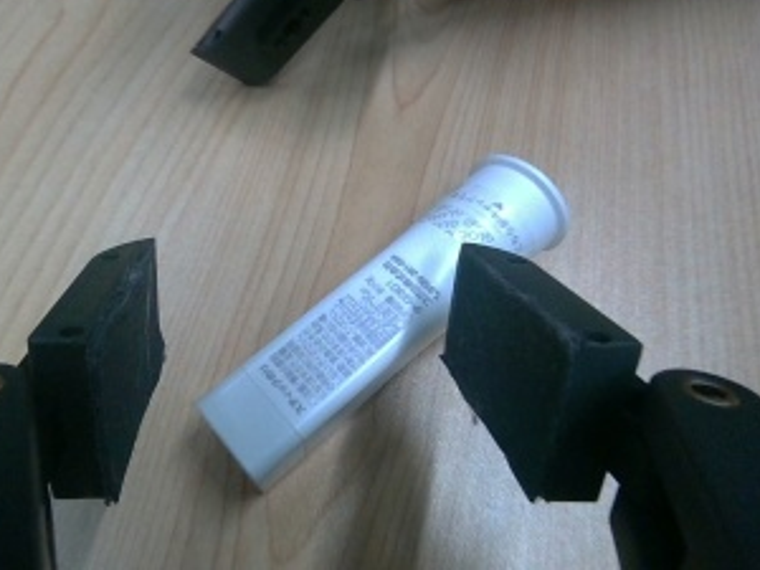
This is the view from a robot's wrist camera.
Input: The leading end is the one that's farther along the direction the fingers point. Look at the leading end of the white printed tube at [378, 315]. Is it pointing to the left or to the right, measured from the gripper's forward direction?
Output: right
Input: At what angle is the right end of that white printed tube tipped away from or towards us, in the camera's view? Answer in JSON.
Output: {"direction": "away", "degrees": 24}
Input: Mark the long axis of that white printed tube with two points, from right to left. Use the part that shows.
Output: [530, 163] and [234, 456]
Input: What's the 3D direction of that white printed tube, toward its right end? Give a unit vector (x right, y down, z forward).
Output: [0.65, -0.65, 0.40]
